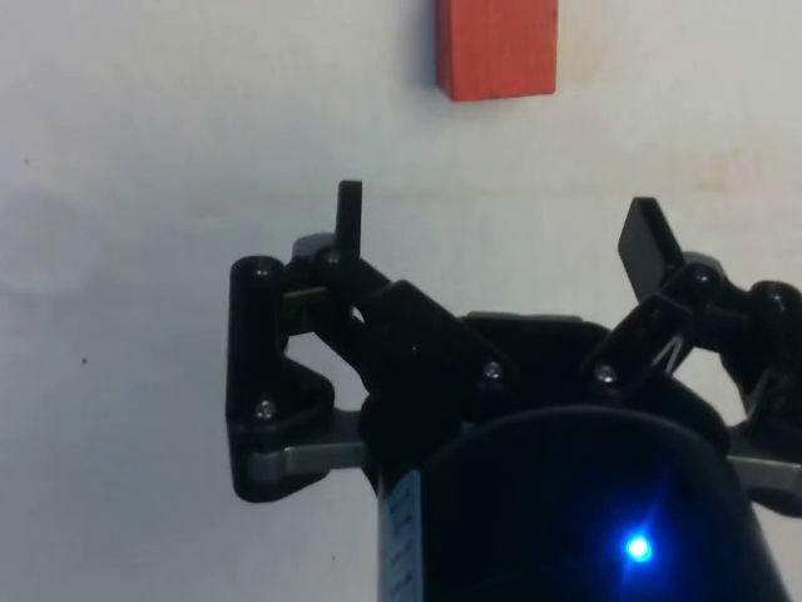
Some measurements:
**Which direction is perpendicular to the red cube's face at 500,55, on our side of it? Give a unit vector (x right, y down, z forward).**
(0.04, 0.41, -0.91)

